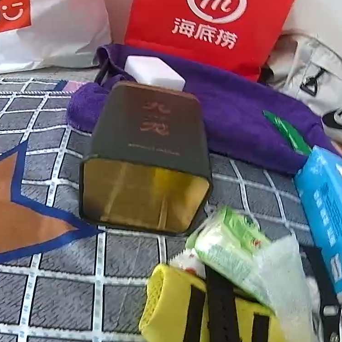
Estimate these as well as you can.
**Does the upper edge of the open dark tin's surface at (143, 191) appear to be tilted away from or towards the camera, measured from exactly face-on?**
Towards the camera.

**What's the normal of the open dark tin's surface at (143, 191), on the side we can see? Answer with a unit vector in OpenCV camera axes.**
x=-0.01, y=0.65, z=-0.76

